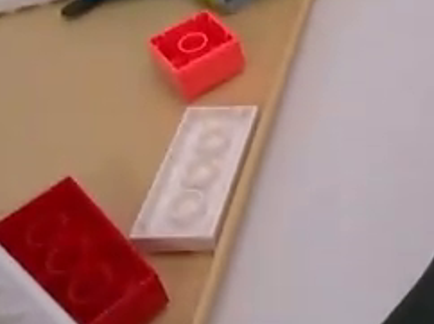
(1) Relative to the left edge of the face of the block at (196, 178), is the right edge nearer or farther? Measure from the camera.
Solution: Nearer.
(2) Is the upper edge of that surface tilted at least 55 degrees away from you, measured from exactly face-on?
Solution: Nope.
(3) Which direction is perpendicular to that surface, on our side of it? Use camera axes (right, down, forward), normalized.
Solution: x=-0.20, y=-0.61, z=-0.77
